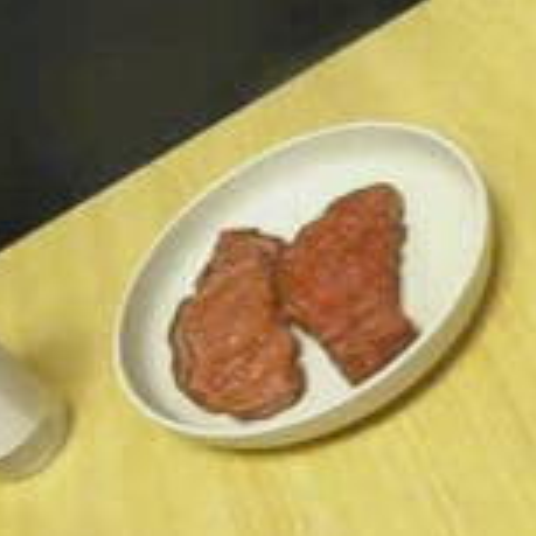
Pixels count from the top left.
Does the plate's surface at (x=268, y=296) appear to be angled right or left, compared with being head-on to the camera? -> left
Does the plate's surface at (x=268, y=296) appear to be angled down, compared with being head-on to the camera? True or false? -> false
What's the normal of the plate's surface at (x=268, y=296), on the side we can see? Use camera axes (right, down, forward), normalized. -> x=-0.48, y=-0.60, z=-0.64
